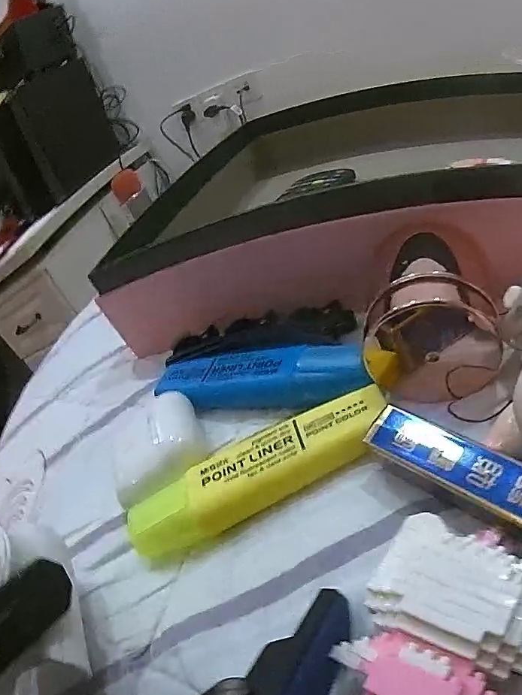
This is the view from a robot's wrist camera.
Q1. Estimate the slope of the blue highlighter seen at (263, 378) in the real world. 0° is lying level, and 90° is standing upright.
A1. 1°

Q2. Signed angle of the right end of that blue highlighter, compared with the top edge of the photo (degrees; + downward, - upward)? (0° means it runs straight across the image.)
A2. -5

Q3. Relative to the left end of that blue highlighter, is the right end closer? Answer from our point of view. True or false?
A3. true

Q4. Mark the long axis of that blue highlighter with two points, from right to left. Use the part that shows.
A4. (373, 371) and (154, 389)

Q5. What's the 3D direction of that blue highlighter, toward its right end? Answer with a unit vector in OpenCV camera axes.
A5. (0.84, -0.07, -0.53)

